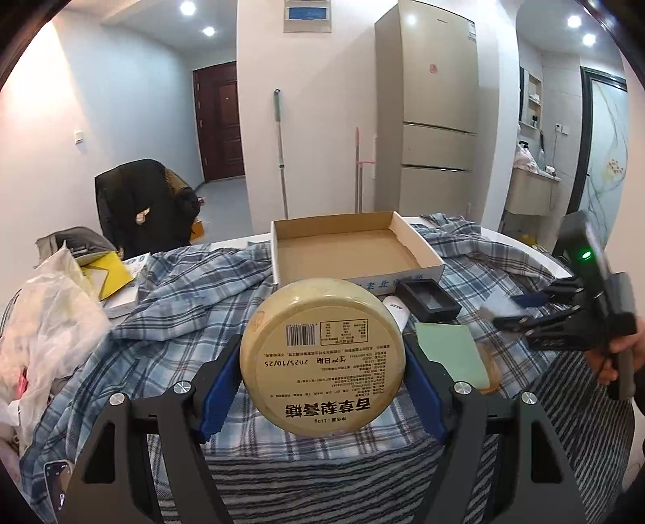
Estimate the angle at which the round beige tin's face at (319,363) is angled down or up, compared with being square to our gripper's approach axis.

16 degrees up

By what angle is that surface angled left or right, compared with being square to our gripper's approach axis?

4 degrees right

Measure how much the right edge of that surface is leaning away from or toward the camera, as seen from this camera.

4 degrees away from the camera

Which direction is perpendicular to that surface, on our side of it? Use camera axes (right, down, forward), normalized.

x=0.09, y=-0.05, z=-0.99

